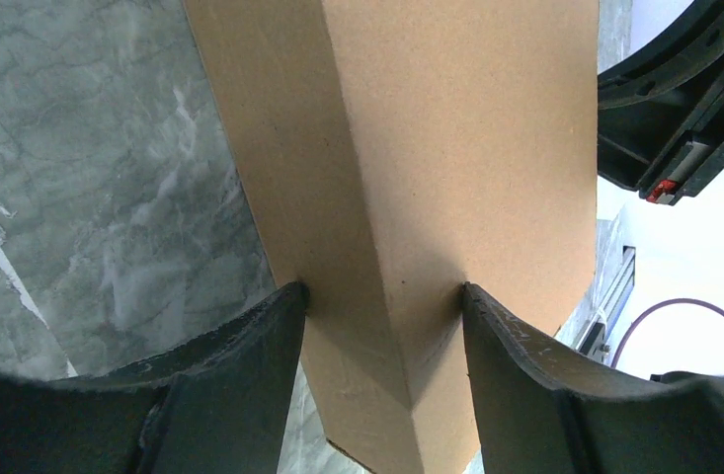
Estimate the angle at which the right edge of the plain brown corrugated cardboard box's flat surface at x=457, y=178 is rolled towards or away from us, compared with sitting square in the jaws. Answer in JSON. {"direction": "away", "degrees": 49}
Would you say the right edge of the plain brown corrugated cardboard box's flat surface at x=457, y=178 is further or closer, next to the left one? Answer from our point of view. Further.
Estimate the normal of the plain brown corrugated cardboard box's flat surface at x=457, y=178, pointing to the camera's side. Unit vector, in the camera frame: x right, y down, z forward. [0.68, 0.14, -0.72]
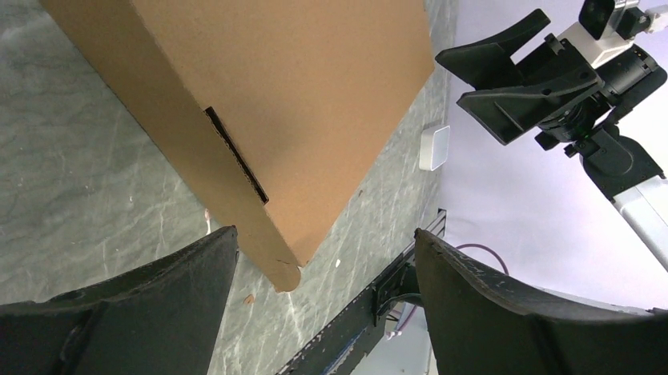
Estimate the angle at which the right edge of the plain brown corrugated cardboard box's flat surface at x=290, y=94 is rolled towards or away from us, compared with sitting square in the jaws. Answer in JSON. {"direction": "away", "degrees": 57}
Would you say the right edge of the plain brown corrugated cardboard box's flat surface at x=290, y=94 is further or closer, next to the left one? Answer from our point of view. Further.
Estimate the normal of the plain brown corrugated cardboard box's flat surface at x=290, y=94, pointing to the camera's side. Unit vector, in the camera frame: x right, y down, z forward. [0.83, 0.14, -0.55]
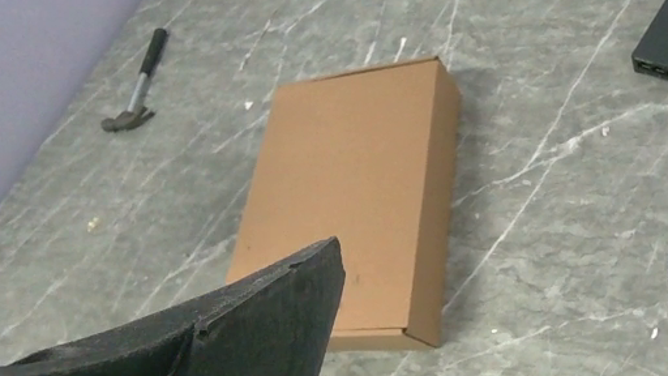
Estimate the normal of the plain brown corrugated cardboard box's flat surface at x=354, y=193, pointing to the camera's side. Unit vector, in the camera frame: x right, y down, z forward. [-0.54, -0.43, -0.72]
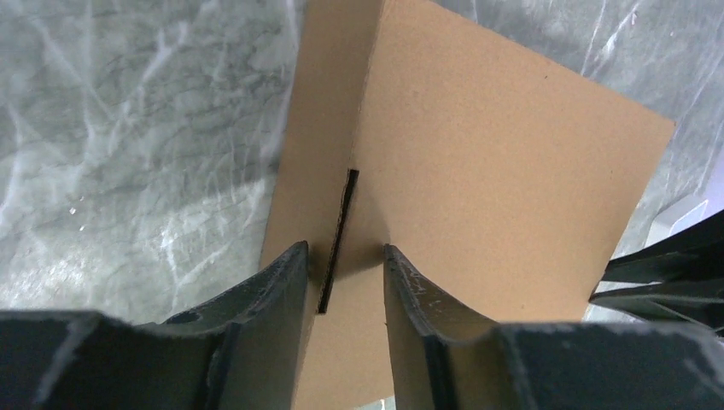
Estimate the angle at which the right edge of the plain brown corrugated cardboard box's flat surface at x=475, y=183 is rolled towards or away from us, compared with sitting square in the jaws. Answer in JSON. {"direction": "away", "degrees": 32}
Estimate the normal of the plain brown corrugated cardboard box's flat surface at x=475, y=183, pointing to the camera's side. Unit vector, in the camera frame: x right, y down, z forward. [0.53, 0.34, -0.78]
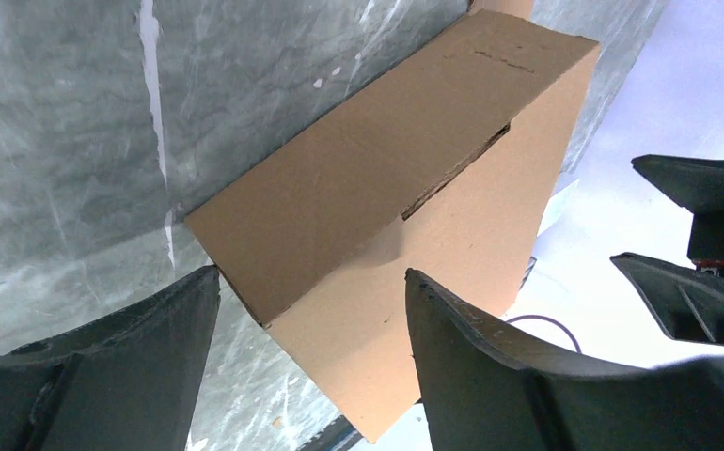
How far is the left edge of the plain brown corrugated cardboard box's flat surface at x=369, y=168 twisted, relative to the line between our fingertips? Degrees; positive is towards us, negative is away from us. -12
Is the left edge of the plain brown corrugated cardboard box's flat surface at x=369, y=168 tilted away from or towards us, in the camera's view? Away.
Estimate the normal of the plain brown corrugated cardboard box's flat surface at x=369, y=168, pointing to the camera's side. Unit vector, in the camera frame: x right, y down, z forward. [-0.13, -0.57, -0.81]
